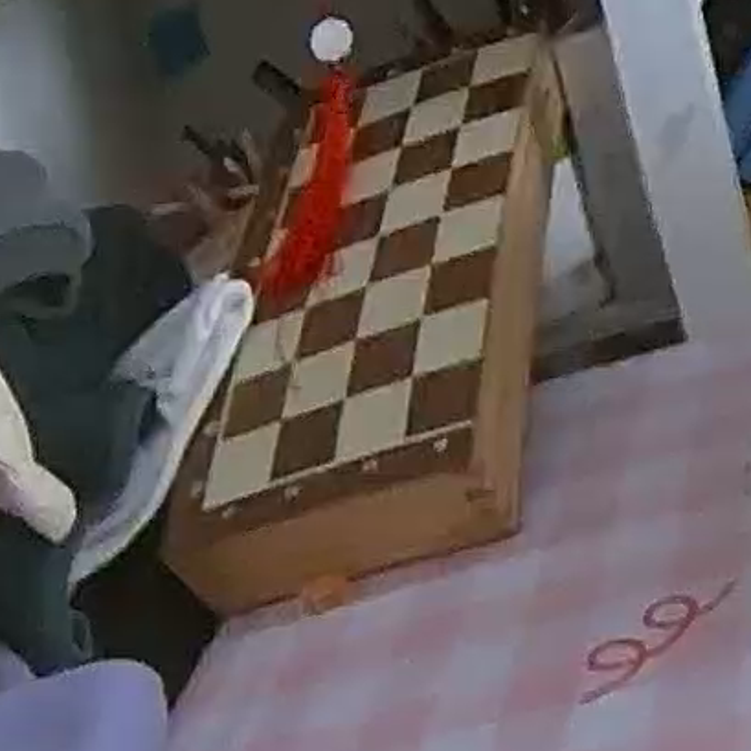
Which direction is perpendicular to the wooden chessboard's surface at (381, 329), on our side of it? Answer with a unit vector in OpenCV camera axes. (-0.46, -0.64, -0.62)
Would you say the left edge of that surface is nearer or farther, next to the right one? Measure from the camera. farther
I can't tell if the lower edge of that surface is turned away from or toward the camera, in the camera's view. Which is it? toward the camera
